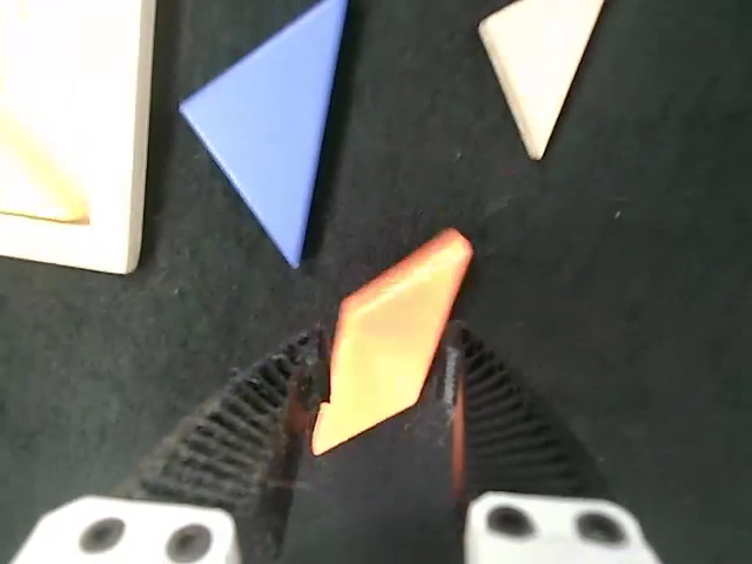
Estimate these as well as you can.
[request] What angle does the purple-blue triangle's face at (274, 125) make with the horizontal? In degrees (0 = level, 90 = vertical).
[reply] 2 degrees
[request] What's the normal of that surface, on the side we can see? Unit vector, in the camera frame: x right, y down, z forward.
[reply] x=0.08, y=0.29, z=-0.95
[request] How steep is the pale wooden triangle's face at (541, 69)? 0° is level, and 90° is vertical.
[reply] 5 degrees
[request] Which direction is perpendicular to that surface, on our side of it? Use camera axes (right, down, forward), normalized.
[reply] x=-0.03, y=0.25, z=-0.97
